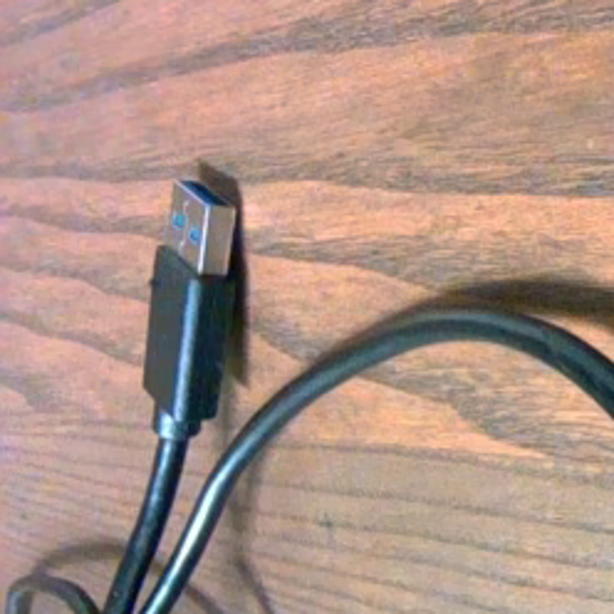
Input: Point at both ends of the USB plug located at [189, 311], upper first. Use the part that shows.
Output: [202, 183] and [175, 437]
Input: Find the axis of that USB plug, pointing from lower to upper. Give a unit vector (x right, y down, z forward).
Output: (0.17, -0.92, -0.36)
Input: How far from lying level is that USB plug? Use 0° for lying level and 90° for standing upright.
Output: 8 deg
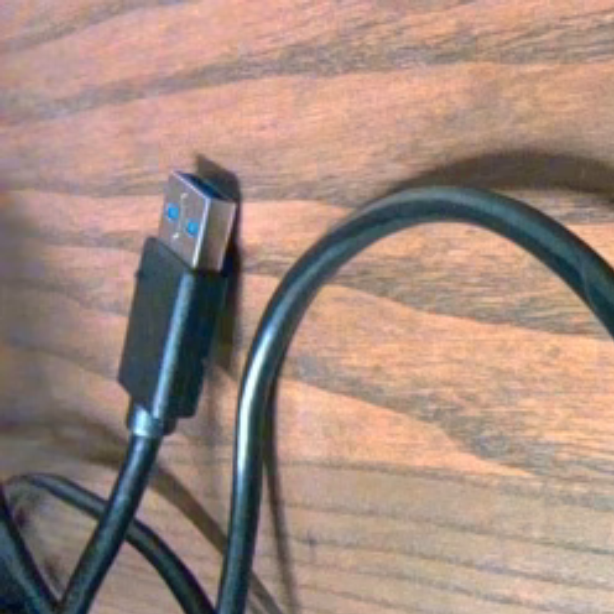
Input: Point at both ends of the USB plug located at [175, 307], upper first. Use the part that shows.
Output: [205, 179] and [146, 435]
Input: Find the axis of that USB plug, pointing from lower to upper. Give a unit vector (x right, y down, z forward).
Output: (0.26, -0.84, -0.47)
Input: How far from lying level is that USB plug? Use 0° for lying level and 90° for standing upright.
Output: 7 deg
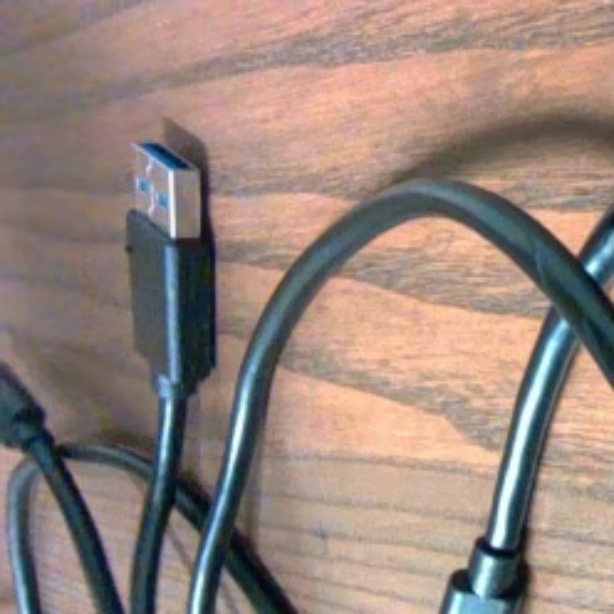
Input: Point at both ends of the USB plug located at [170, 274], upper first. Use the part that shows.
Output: [157, 144] and [181, 396]
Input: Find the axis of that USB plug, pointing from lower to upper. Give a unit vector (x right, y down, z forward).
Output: (0.02, -0.95, -0.31)
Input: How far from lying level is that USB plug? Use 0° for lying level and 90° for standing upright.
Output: 2 deg
